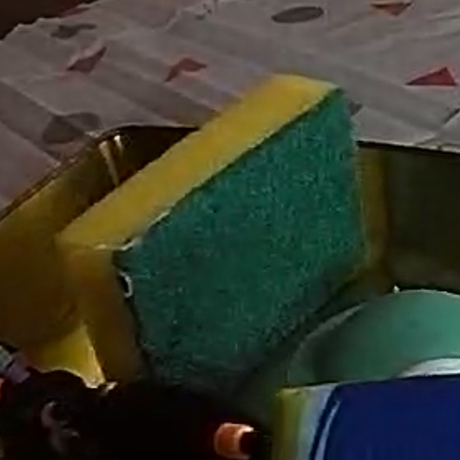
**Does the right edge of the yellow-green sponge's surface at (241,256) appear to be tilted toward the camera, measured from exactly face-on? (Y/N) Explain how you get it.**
Normal (right, down, forward): [0.72, 0.22, -0.66]
Result: N

